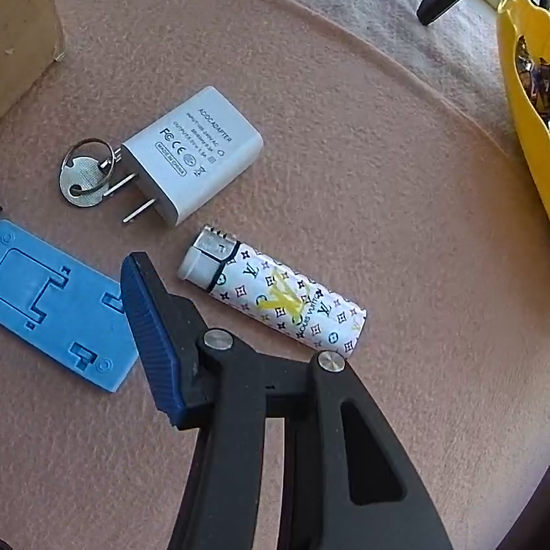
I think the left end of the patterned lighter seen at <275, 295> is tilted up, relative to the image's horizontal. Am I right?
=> yes
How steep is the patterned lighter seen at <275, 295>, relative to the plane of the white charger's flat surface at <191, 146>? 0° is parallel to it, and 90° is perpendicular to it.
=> 1 deg
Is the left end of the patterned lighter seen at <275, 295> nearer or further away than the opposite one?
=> nearer
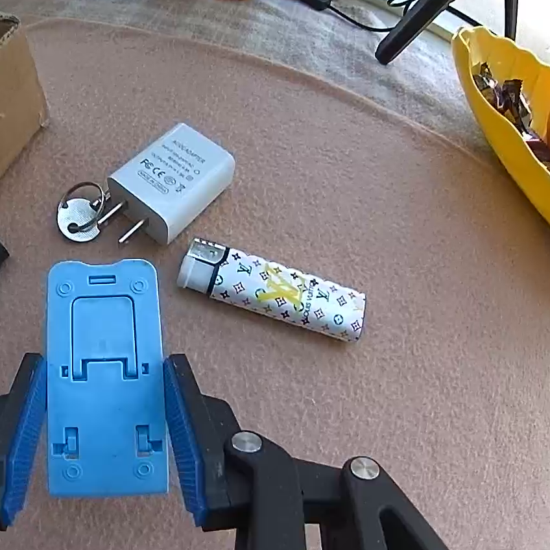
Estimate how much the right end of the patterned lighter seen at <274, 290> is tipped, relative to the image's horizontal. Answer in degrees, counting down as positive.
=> 20
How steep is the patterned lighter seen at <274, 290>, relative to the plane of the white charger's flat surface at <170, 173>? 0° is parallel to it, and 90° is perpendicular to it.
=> 1 deg
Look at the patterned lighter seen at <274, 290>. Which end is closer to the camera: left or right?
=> left
